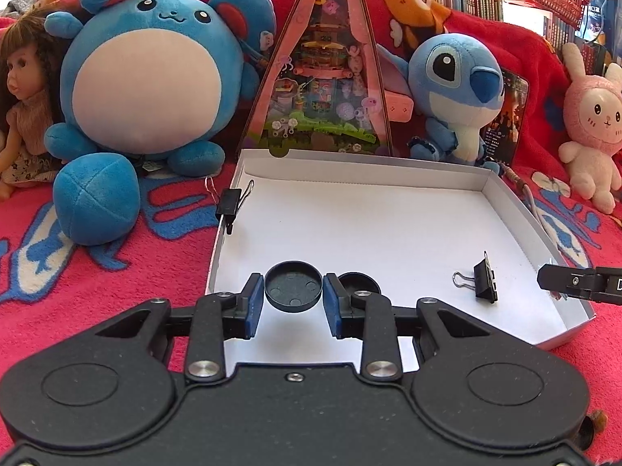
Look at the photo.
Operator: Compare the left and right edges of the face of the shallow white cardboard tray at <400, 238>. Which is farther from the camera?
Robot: Right.
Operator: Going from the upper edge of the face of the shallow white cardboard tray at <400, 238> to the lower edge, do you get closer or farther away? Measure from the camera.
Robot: Closer.
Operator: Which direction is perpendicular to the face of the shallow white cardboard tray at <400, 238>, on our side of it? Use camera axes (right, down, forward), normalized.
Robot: x=0.12, y=-0.72, z=-0.68
